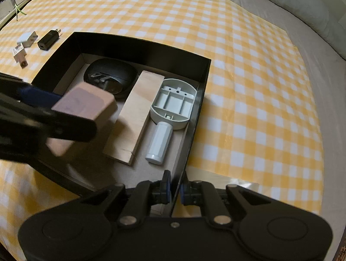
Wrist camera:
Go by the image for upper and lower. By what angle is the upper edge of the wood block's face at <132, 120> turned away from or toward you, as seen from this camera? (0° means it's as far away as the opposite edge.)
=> 24 degrees away.
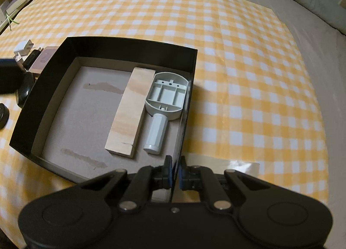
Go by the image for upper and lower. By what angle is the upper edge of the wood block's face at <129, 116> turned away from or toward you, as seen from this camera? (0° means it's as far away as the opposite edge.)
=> 25 degrees away.
